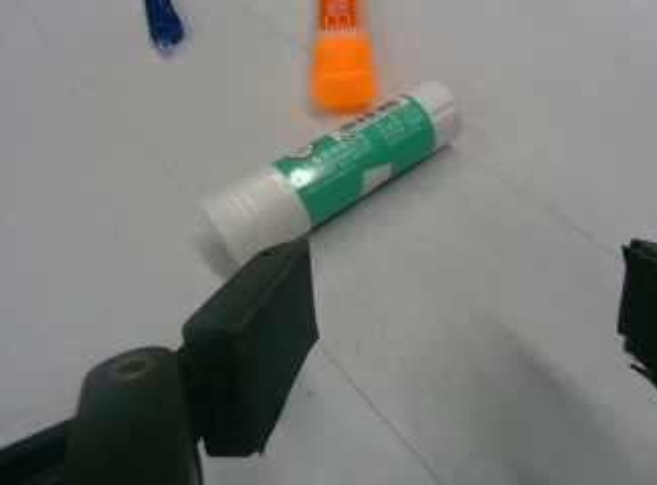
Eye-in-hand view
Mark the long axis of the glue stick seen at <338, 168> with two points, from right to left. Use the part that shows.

<454, 102> and <217, 237>

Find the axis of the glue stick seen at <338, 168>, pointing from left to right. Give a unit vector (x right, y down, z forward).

(0.83, -0.54, 0.18)

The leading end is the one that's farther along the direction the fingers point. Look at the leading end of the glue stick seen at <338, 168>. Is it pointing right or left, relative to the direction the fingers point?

right

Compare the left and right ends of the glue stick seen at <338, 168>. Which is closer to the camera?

left

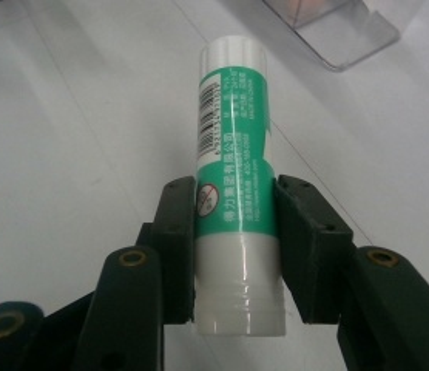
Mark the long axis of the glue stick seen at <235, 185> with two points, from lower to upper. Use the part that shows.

<240, 336> and <231, 36>

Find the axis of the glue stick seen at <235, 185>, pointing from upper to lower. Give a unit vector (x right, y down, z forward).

(0.01, 0.95, -0.30)

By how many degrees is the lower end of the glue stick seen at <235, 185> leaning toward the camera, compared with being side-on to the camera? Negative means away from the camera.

21

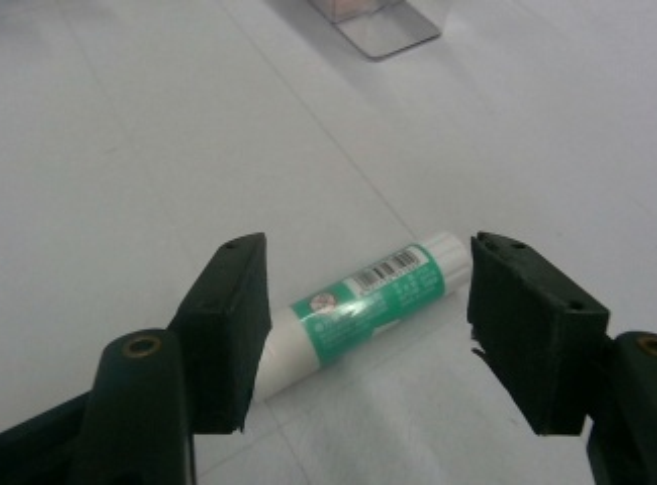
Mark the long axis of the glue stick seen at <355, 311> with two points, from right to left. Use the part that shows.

<463, 245> and <244, 377>

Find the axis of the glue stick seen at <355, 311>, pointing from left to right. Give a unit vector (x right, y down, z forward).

(0.85, -0.47, 0.22)

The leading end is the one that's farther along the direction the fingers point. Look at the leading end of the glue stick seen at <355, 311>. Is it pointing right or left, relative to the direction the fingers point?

right

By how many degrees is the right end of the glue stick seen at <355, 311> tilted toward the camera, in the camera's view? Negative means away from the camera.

-12

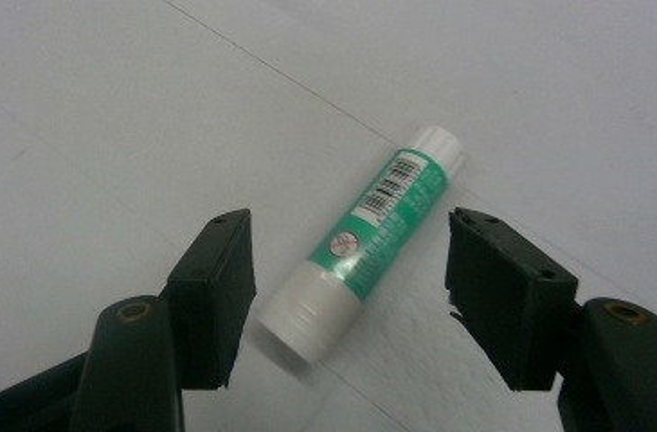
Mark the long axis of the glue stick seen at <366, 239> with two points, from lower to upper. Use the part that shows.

<288, 345> and <446, 131>

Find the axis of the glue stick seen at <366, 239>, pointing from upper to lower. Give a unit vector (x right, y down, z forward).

(-0.60, 0.76, -0.26)

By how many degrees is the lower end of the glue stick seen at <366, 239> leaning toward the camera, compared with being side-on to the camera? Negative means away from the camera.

18

